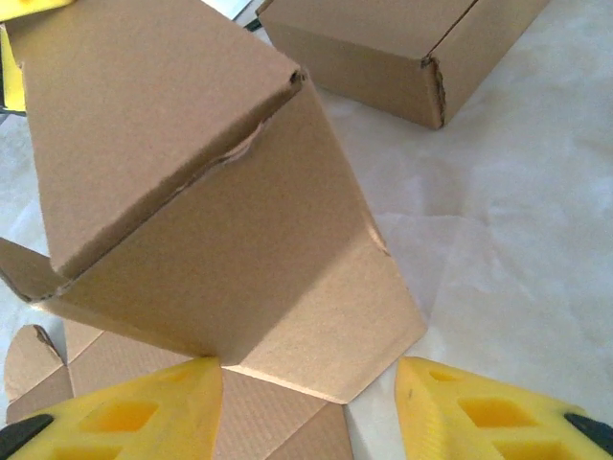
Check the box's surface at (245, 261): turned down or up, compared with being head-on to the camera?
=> down
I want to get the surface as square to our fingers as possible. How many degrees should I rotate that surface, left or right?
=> turn it left by 33°
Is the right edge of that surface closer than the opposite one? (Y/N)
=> N
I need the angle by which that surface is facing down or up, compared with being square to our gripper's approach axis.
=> down by 19°
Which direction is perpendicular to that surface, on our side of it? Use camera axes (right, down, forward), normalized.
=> x=0.53, y=0.59, z=-0.61
